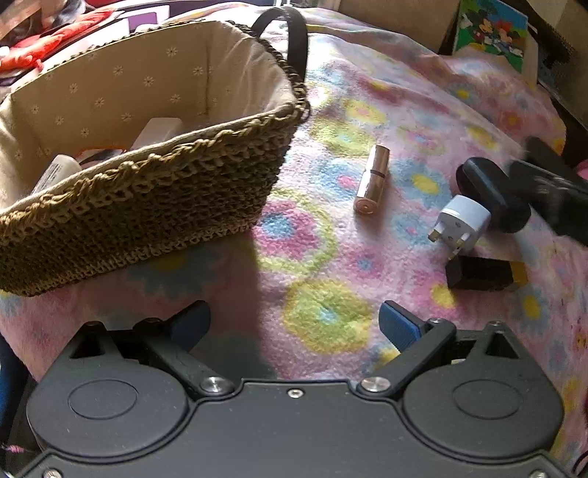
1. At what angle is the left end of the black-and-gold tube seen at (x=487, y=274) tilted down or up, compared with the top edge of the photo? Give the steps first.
Ends: left (x=445, y=270); right (x=528, y=278)
Result: 6° up
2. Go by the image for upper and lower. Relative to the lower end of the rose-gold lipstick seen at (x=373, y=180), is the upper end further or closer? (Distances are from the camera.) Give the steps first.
Ends: upper (x=381, y=145); lower (x=364, y=215)
Axis, lower to upper (right, down, forward): [0.35, -0.83, 0.44]
Result: further
